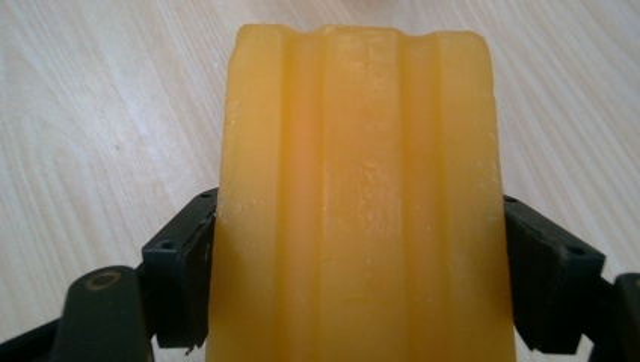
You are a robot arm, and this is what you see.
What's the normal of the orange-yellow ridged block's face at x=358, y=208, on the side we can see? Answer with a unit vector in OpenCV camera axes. [0.02, -0.17, -0.99]
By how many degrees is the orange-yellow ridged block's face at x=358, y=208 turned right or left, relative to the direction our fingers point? 1° right
